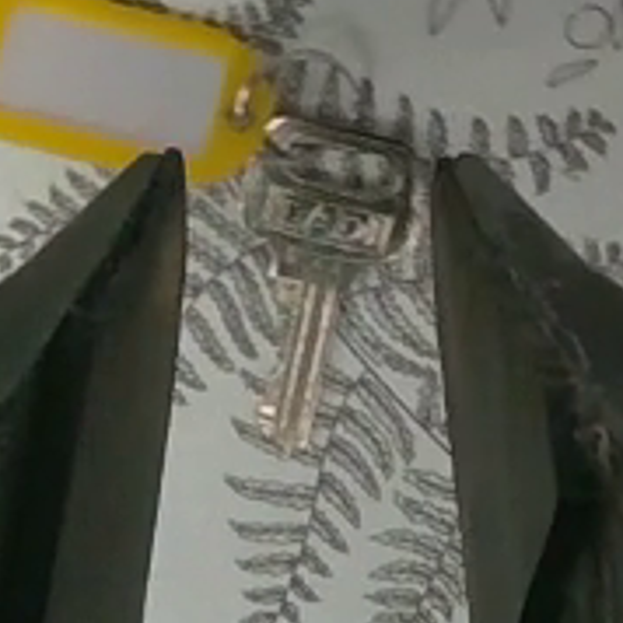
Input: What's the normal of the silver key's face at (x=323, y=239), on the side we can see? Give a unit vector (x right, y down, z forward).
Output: (-0.08, 0.47, -0.88)
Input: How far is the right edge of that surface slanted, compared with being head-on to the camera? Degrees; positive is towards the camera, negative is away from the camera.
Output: 4
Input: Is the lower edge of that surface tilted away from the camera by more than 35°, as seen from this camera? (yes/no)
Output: No.
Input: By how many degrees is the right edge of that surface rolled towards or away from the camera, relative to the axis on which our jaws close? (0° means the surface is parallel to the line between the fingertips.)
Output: 4° towards.
